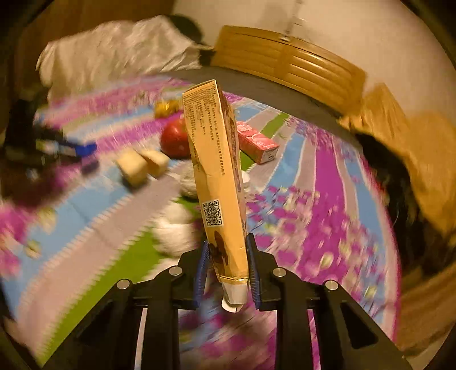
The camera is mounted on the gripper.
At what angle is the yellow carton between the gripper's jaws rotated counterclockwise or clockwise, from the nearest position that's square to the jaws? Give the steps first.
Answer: Ends: upper (201, 81); lower (239, 307)
Axis, lower to upper (right, down, forward): (-0.16, -0.99, -0.01)
Fingers: (0.00, -0.21, 0.98)
Result: 10° CCW.
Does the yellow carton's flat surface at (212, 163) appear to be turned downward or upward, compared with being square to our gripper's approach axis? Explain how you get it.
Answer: Normal (right, down, forward): (-0.30, 0.06, -0.95)
Fingers: (0.00, -0.21, 0.98)
Result: Up.
